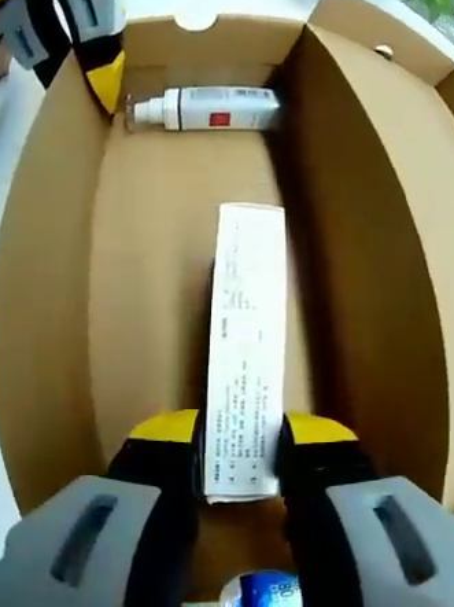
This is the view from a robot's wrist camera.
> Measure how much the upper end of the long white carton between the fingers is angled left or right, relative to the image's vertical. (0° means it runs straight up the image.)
right by 4°
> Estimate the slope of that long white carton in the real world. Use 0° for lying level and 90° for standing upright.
1°
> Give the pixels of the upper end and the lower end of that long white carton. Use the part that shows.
column 256, row 203 and column 233, row 505
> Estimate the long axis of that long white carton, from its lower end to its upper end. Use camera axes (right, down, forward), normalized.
(0.08, -0.97, 0.23)
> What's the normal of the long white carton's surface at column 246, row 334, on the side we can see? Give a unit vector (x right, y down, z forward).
(0.08, -0.21, -0.97)
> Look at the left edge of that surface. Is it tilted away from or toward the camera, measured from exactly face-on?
toward
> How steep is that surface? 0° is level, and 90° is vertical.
1°
